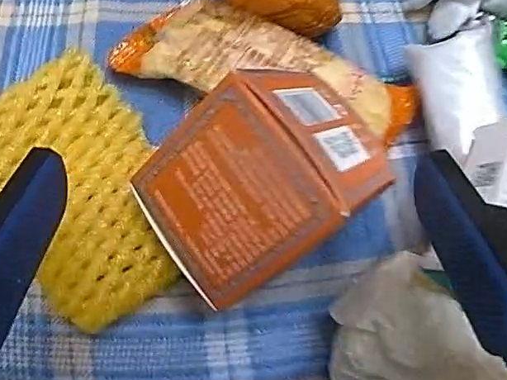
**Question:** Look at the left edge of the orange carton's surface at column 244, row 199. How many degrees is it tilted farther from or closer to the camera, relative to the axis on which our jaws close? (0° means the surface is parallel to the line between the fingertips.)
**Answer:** farther by 28°

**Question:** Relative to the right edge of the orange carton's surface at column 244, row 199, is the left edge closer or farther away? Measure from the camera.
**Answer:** farther away

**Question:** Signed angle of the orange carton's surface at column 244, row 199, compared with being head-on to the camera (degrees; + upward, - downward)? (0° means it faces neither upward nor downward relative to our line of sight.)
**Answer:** -12

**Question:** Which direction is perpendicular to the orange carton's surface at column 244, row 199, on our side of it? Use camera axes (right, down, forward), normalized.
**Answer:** x=-0.45, y=0.16, z=-0.88

